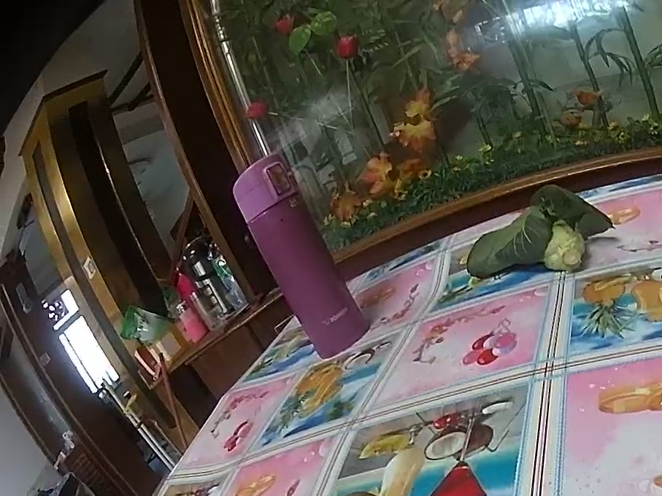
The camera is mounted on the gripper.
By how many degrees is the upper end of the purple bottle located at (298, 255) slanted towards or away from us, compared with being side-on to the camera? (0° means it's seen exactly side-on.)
towards by 5 degrees

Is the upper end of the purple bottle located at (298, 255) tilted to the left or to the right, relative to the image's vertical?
left

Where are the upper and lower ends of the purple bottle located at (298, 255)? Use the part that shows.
(255, 162) and (347, 347)

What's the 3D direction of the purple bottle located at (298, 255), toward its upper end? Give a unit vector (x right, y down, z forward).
x=-0.46, y=-0.88, z=-0.11

